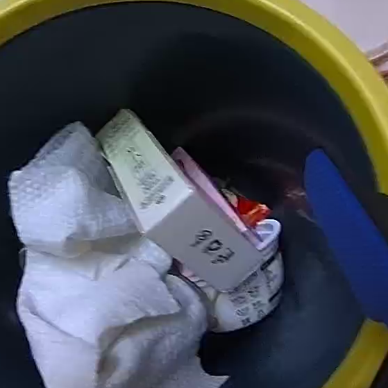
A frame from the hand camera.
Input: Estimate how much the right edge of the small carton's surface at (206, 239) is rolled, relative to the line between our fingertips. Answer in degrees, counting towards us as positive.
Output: -17
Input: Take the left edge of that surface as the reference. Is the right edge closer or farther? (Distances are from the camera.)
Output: farther
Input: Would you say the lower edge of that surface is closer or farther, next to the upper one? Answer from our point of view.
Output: farther
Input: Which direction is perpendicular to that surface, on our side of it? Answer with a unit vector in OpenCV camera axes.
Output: (0.38, 0.51, -0.77)
